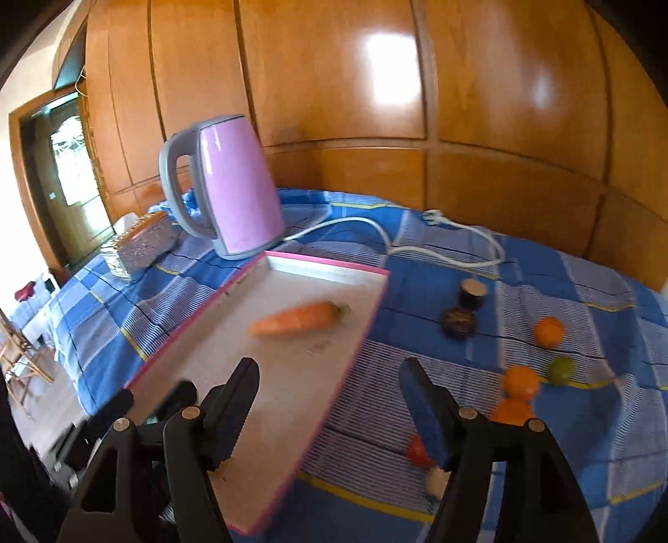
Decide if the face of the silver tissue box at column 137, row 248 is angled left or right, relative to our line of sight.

right

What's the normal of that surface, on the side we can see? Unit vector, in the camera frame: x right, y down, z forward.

[0.93, 0.09, -0.35]

